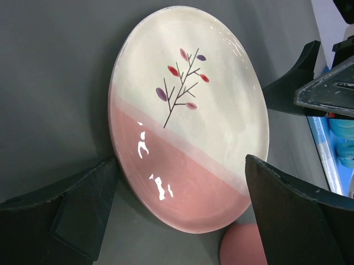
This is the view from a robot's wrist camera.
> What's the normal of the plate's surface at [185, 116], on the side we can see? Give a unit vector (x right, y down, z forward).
(0.66, -0.09, -0.75)
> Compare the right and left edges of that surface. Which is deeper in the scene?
right
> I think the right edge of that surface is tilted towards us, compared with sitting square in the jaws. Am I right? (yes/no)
no
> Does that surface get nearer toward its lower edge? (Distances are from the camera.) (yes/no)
yes
